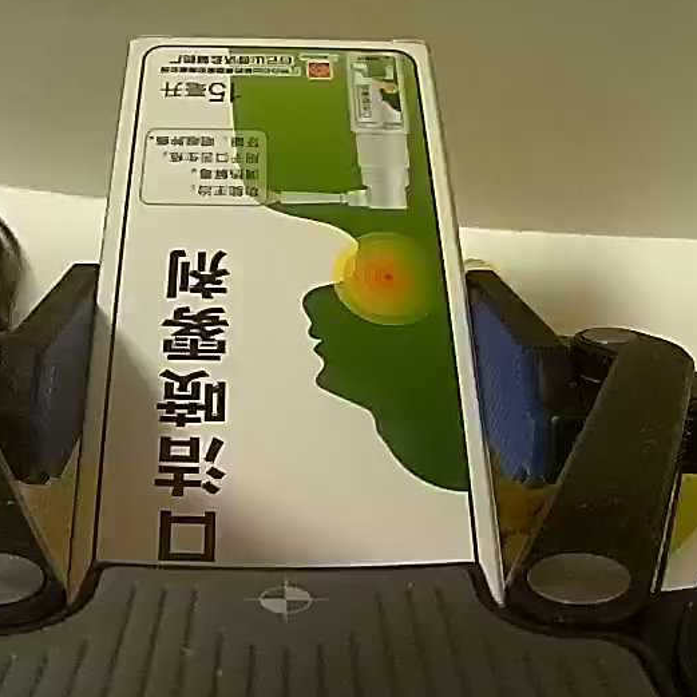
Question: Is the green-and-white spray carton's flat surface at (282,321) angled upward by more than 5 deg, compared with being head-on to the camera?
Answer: Yes

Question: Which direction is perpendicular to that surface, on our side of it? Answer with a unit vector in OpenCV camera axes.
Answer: [0.02, -0.33, -0.94]

